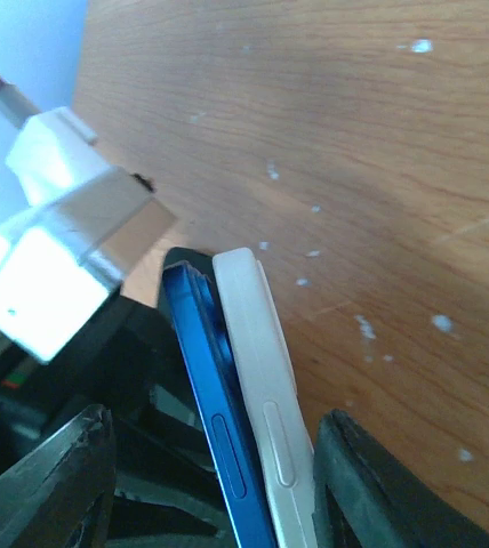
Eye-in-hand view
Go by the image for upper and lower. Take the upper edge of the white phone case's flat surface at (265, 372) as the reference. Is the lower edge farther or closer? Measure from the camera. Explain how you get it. Normal (right, down, forward): x=0.01, y=-0.40, z=-0.92
Result: closer
